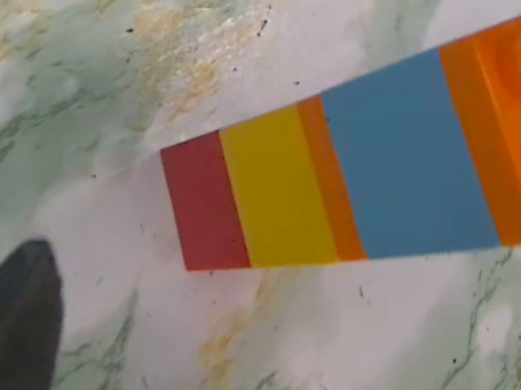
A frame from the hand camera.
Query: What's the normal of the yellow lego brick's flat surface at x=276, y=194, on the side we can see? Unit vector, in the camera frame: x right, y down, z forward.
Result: [-0.83, 0.27, -0.49]
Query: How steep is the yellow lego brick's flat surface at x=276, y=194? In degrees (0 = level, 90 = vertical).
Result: 90 degrees
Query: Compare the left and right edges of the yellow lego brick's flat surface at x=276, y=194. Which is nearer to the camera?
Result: the right edge
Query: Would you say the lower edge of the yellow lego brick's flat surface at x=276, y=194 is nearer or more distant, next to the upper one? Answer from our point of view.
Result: more distant
